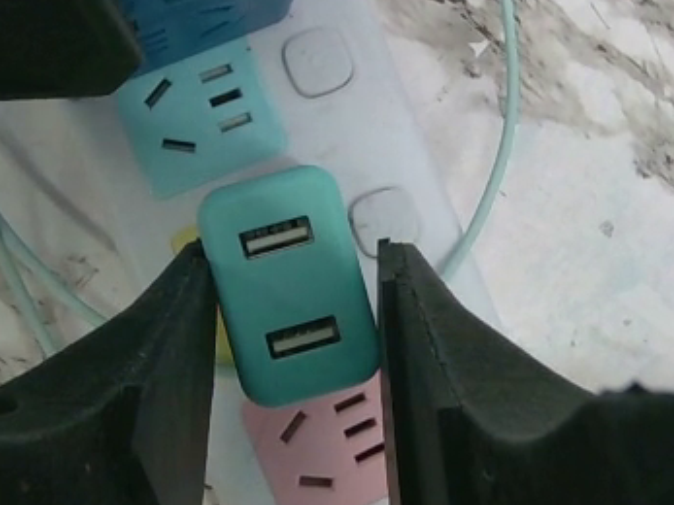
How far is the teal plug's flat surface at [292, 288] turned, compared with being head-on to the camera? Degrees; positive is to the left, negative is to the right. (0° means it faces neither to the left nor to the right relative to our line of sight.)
0
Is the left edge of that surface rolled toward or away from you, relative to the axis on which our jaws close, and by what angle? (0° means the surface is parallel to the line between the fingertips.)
Toward by 4°.
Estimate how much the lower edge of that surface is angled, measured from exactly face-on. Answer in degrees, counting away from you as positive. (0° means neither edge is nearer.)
7
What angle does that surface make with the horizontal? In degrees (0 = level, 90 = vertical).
7°.
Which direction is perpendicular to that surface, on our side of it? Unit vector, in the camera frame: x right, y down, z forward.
(0.06, 0.08, -1.00)
